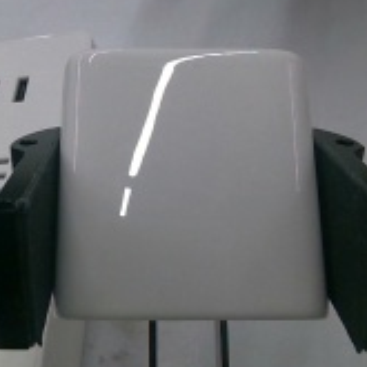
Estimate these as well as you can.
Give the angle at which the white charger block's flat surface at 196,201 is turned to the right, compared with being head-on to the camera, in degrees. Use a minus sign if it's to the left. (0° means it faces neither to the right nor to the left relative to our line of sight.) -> 5
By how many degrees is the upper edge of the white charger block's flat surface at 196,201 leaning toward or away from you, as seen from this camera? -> Away by 4°.
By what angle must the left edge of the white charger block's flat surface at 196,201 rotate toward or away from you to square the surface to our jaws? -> Turn it toward me by 2°.
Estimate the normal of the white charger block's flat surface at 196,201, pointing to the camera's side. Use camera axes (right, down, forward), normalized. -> [0.06, -0.11, -0.99]
